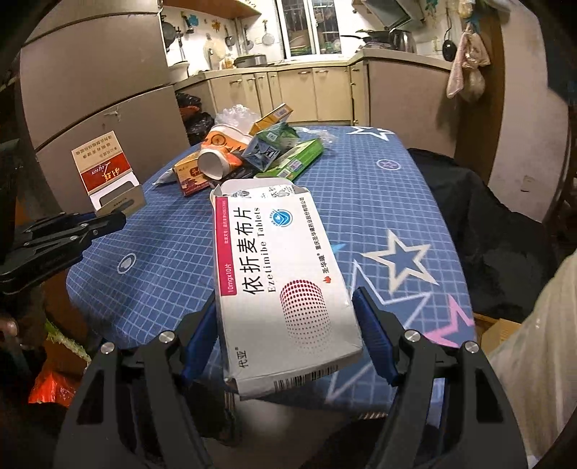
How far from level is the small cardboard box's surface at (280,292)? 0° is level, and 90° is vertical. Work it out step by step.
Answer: Normal (right, down, forward): [0.18, -0.57, -0.80]
Up: [-0.14, -0.73, -0.67]
Result: 22°.
